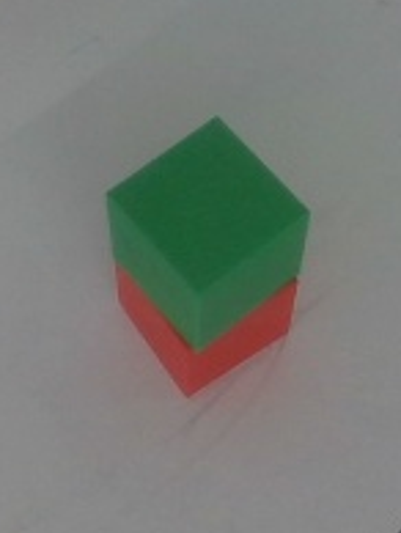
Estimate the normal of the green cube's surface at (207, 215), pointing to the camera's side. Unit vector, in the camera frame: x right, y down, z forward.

[-0.03, -0.41, -0.91]

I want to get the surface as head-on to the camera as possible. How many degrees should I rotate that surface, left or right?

turn it 1 degree right

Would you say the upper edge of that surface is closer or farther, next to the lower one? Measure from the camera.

farther

